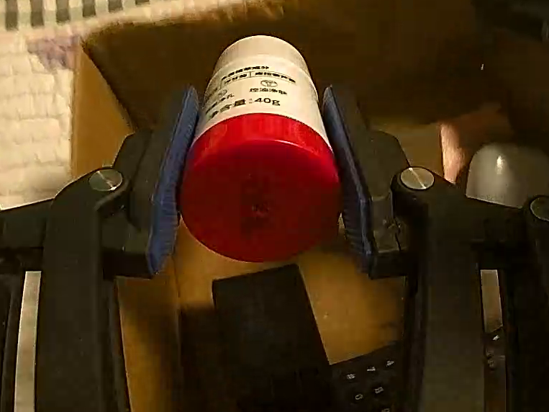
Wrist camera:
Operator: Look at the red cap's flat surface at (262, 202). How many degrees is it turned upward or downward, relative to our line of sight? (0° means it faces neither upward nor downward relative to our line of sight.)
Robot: 45 degrees down.
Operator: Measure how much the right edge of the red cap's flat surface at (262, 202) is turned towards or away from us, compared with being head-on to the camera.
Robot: 0 degrees.
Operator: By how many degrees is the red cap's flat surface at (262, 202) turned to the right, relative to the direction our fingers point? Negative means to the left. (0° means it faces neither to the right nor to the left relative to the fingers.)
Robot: -1
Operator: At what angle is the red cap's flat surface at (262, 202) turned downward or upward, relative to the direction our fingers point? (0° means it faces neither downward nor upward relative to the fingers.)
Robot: 1 degree down.
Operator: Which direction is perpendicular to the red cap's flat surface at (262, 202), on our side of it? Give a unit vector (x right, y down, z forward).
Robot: (0.03, 0.71, -0.71)
